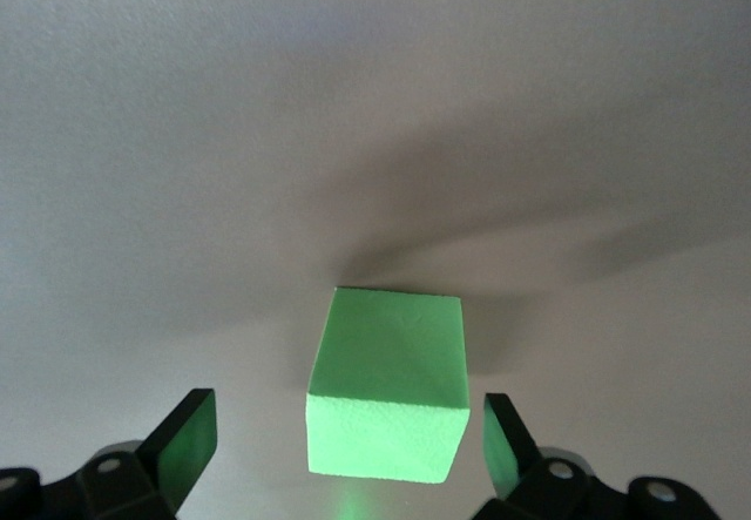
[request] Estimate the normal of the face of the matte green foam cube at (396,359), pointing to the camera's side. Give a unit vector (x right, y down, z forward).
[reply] (0.06, -0.76, -0.64)
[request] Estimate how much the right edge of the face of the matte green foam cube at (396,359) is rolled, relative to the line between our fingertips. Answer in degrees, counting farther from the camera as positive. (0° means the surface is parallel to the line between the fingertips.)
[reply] 5
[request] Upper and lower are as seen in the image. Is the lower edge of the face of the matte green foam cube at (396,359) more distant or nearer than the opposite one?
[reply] nearer
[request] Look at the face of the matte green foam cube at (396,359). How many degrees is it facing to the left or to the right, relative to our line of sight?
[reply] right by 6°
